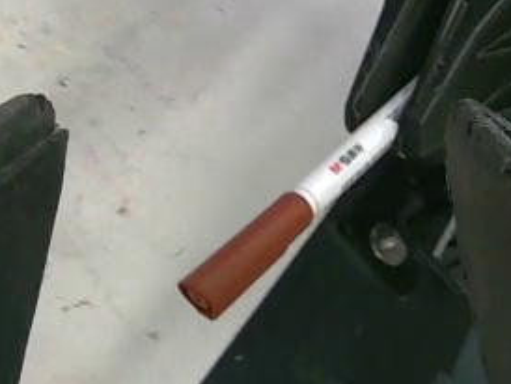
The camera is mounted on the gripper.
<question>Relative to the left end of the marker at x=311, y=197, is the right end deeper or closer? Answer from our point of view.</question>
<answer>Deeper.</answer>
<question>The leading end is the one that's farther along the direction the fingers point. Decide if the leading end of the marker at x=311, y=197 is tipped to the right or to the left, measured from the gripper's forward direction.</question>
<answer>To the right.</answer>
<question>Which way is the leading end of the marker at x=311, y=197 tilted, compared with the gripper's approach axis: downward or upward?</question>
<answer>Downward.</answer>
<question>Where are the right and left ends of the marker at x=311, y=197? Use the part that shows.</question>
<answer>x=424, y=90 and x=194, y=308</answer>
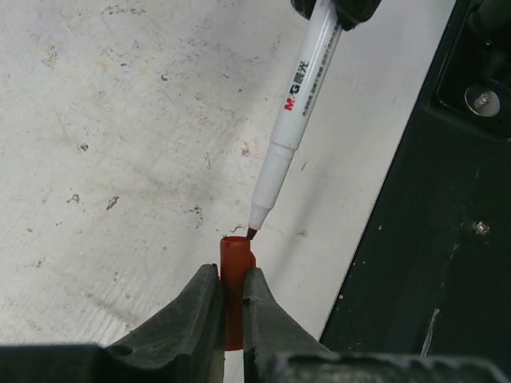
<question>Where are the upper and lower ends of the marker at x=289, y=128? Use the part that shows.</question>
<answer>x=336, y=1 and x=249, y=238</answer>
